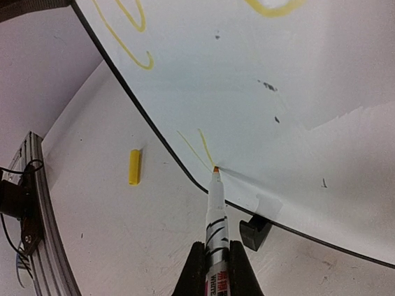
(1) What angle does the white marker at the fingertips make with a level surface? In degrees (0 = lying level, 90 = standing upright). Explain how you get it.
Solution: Ends: upper (215, 167); lower (218, 295)
Axis, lower to upper (right, down, forward): [0.06, -0.51, 0.86]
Up: [-0.51, -0.39, -0.77]
Result: 29°
